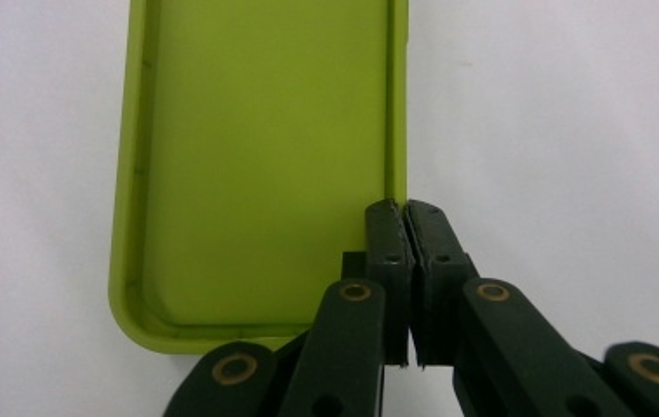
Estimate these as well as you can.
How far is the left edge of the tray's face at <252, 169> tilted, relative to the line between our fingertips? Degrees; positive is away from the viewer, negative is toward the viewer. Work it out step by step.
Normal (right, down, forward): x=0.01, y=-0.08, z=-1.00
Line between the fingertips: x=1.00, y=0.01, z=-0.09
Result: -6
